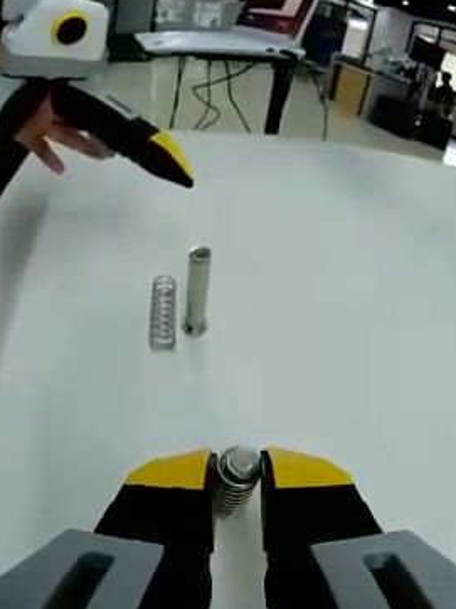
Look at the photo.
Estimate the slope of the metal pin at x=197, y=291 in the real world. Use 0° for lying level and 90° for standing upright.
88 degrees
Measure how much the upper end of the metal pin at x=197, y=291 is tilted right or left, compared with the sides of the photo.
4 degrees right
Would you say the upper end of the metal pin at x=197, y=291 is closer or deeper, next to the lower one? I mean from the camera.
Closer
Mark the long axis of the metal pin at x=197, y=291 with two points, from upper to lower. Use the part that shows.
x=200, y=246 and x=194, y=335
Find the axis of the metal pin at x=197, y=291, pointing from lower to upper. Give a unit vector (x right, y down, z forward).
(0.11, -0.70, -0.70)
